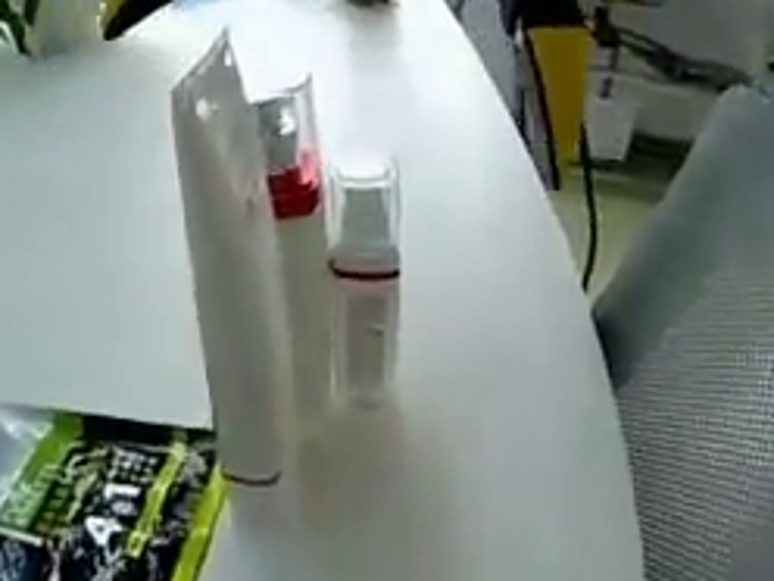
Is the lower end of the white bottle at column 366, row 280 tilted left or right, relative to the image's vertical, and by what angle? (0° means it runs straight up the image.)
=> 0 deg.
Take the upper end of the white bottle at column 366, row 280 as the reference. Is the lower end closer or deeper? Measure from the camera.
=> Deeper.
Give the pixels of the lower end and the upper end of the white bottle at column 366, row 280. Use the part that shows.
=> column 363, row 403 and column 363, row 156
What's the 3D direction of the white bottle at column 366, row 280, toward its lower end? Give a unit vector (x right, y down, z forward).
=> x=-0.04, y=0.84, z=0.54
